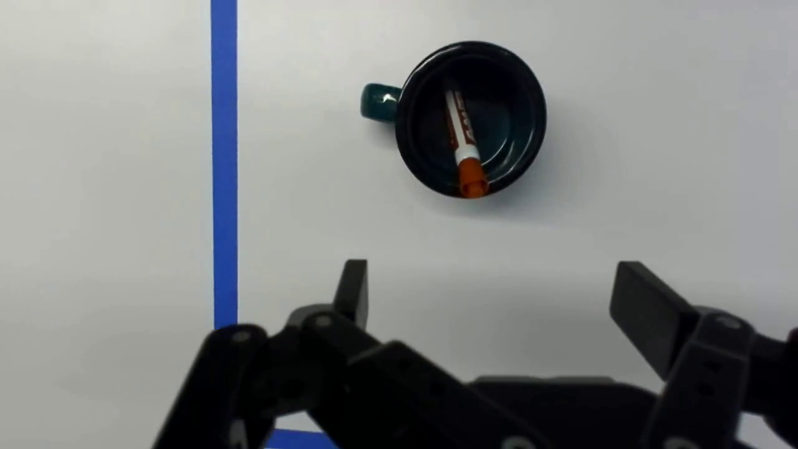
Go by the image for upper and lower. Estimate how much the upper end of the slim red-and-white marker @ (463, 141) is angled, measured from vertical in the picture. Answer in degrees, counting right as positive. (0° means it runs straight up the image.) -14
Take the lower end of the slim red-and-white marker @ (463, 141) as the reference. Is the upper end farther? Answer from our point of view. yes
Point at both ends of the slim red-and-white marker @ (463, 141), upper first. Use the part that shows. (448, 82) and (476, 197)
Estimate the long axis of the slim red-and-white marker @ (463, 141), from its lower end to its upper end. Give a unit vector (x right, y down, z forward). [-0.08, -0.80, 0.59]
